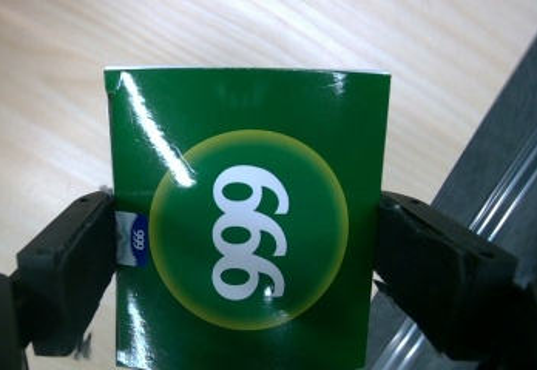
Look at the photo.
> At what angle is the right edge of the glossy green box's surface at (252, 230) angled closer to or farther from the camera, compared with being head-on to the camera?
5 degrees farther
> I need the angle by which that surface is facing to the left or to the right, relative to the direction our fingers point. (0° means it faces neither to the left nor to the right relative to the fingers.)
2 degrees left
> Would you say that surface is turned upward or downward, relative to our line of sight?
down
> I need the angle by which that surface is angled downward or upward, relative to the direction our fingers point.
10 degrees up
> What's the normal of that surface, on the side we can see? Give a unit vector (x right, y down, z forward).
x=0.14, y=0.14, z=-0.98
